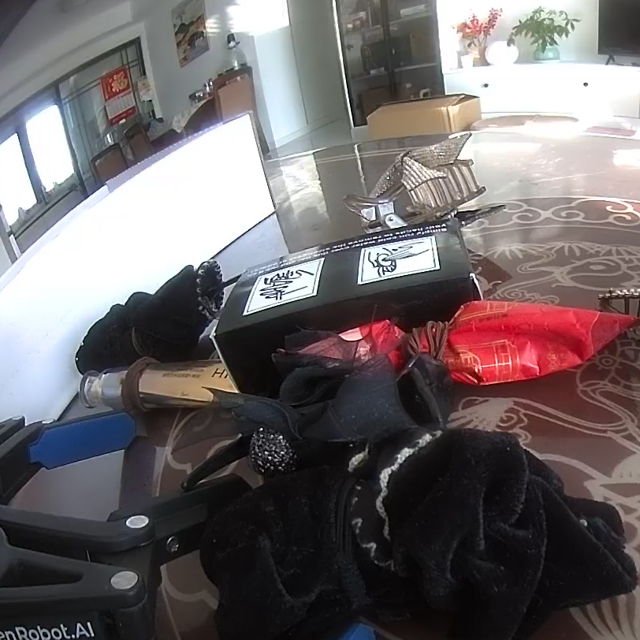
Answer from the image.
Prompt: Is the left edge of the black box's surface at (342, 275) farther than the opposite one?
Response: Yes

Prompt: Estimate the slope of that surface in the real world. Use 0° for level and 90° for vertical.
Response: 10 degrees

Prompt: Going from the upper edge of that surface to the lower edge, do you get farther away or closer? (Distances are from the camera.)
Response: Closer

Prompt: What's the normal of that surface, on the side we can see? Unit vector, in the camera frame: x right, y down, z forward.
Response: [-0.28, -0.77, -0.57]

